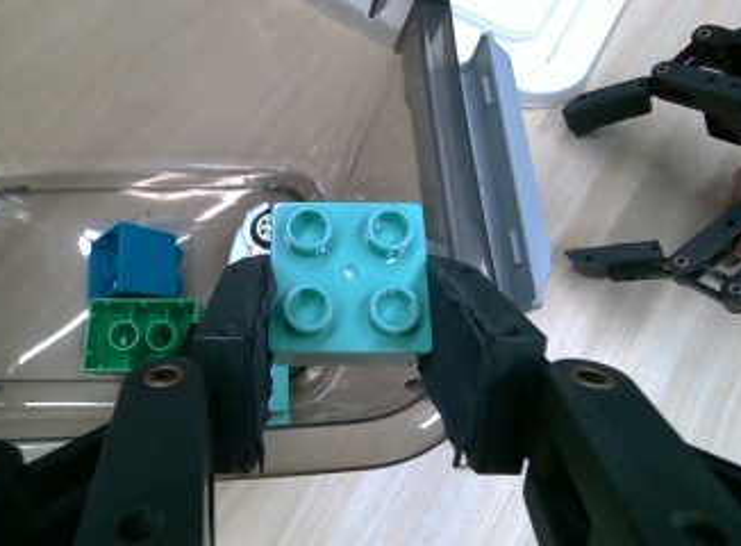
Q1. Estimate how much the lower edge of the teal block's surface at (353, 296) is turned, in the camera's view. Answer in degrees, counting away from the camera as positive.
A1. -15

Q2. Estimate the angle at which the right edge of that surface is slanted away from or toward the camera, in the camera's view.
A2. 5 deg away

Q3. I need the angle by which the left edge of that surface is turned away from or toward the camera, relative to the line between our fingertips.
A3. 0 deg

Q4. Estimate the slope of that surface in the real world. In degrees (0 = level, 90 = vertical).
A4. 4 deg

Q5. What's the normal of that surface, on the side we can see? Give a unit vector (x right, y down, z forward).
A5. x=0.12, y=-0.31, z=-0.94

